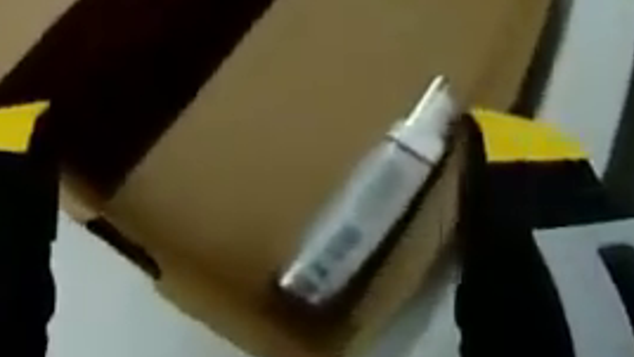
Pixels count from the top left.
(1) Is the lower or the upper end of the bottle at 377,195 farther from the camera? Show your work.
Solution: Ends: upper 453,85; lower 290,296
Axis, lower to upper (right, down, forward): x=0.61, y=-0.77, z=0.19
Result: upper
